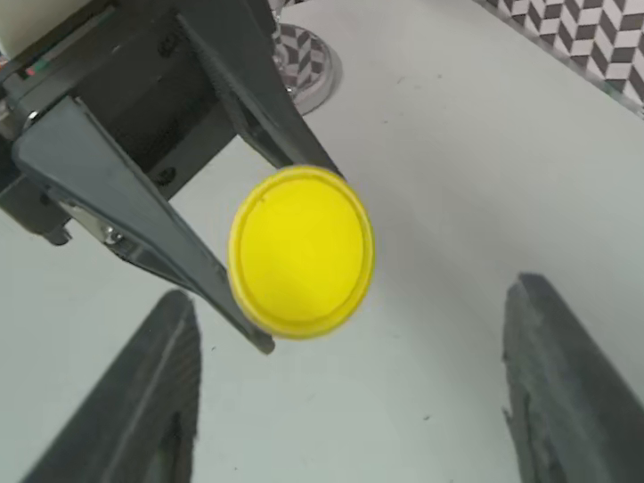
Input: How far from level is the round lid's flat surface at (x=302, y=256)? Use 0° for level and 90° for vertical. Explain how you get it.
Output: Normal (right, down, forward): x=0.13, y=0.04, z=-0.99
Up: x=0.05, y=-0.65, z=-0.76
Result: 43°
